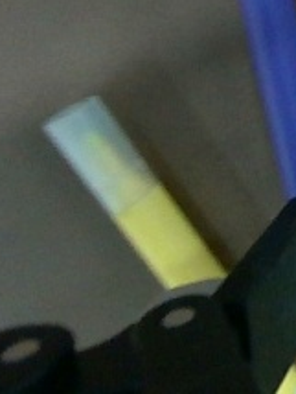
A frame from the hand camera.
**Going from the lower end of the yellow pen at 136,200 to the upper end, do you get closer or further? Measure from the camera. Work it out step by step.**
Ends: upper 67,107; lower 204,292
Axis, lower to upper (right, down, forward): (-0.57, -0.80, -0.20)
Result: closer

